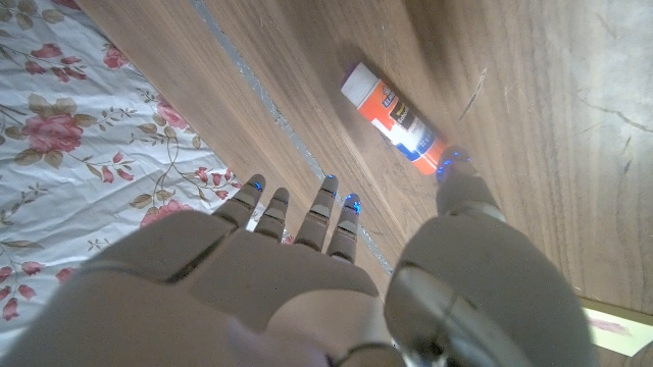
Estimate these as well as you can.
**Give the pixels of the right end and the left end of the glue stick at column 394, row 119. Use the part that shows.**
column 441, row 165 and column 347, row 74

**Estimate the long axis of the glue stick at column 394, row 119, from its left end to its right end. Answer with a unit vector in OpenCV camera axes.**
x=0.77, y=0.62, z=0.11

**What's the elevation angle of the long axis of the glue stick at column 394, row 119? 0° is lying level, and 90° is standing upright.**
0°

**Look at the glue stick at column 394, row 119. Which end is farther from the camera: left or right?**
right

